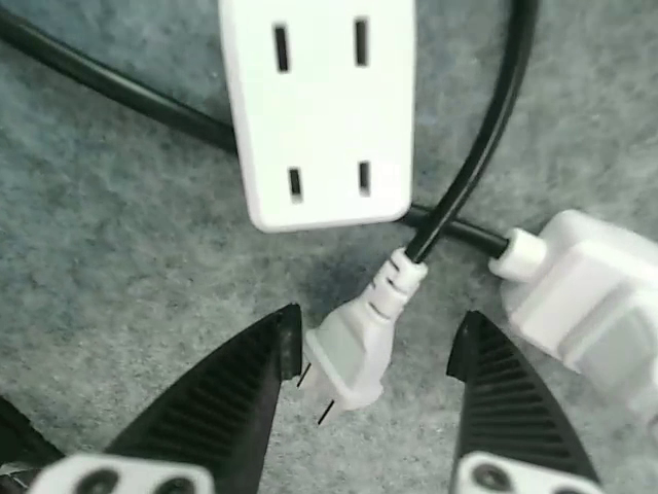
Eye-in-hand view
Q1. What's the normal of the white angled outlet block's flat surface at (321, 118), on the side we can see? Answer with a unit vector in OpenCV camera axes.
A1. x=0.02, y=0.46, z=-0.89

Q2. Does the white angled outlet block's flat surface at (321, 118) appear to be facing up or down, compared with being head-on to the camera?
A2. down

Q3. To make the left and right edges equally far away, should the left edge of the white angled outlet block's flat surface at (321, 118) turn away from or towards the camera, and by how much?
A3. 0°

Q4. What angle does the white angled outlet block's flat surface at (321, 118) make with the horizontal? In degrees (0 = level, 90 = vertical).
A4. 8°

